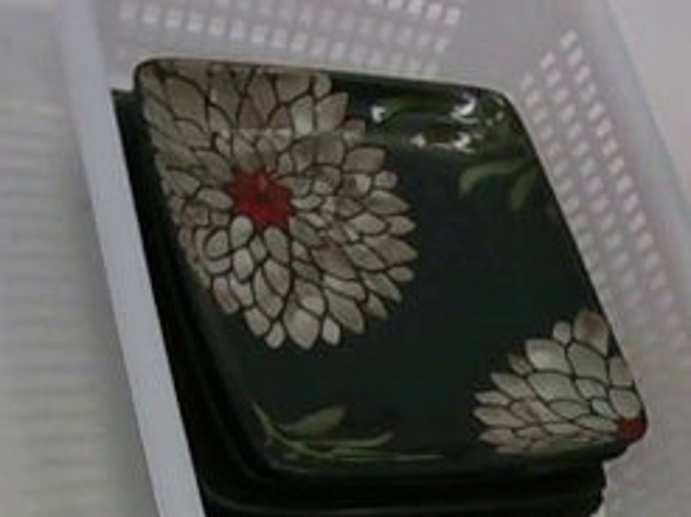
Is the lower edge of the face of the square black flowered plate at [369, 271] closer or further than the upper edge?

Closer.

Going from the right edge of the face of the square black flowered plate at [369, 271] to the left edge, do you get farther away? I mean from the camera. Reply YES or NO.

NO

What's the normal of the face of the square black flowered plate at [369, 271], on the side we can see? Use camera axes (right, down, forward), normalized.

[0.42, -0.57, -0.71]

